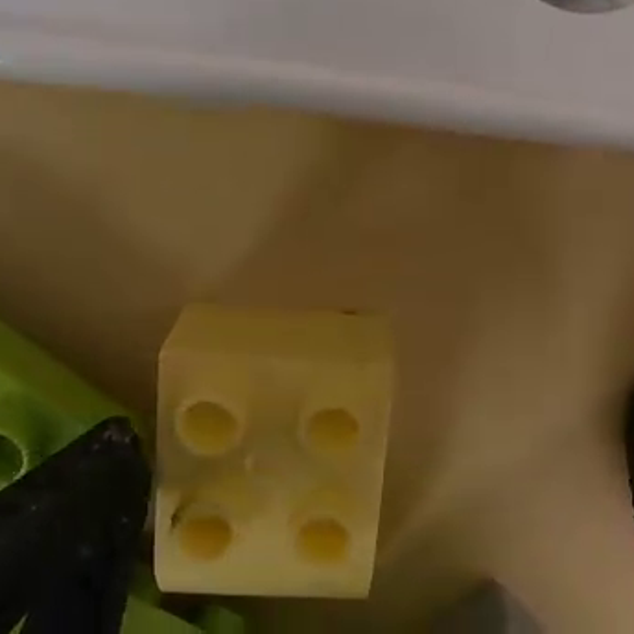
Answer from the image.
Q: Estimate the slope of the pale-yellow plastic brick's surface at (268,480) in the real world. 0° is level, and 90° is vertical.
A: 2°.
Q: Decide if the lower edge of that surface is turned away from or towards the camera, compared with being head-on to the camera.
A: Away.
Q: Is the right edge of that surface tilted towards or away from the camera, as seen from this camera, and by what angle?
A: 5° towards.
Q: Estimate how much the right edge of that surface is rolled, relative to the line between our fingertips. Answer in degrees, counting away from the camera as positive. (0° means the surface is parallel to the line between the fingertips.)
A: 4
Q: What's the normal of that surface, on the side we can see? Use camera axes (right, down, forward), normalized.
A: (-0.02, 0.33, -0.94)
